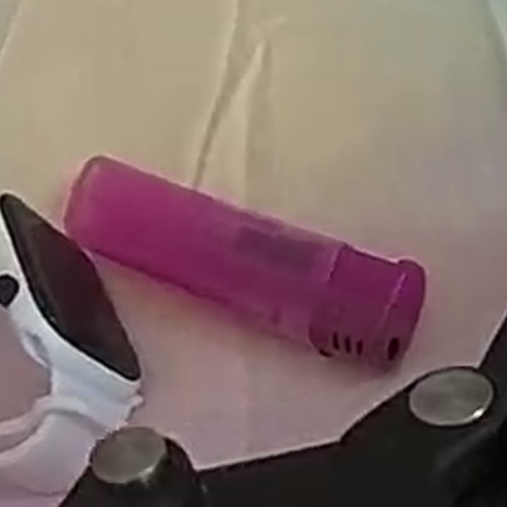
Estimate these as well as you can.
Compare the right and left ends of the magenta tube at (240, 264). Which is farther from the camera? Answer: The left end
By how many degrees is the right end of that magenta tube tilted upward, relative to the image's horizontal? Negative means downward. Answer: -22
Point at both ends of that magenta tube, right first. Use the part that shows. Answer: (417, 330) and (70, 189)
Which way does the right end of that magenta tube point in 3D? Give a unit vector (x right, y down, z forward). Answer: (0.77, 0.26, -0.59)
